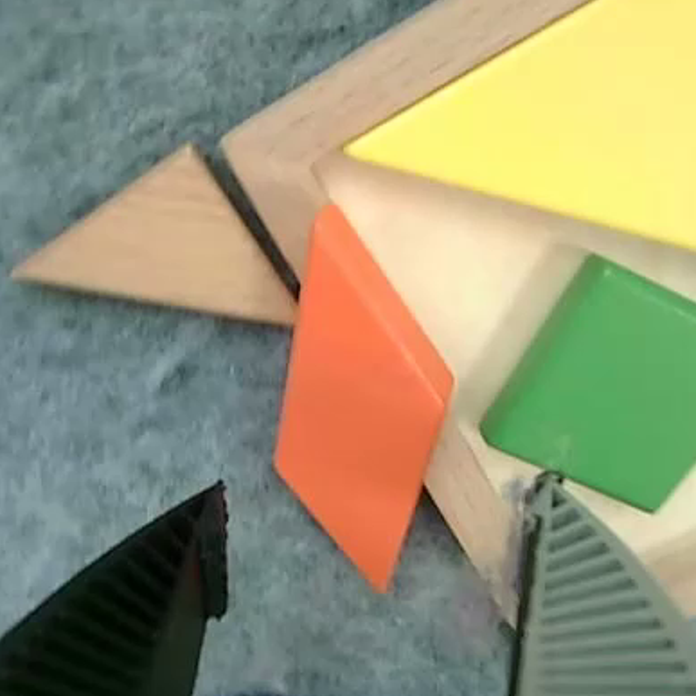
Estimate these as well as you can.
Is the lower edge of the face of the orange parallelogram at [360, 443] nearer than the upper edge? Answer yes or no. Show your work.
Normal (right, down, forward): [-0.34, 0.48, -0.81]
Result: no

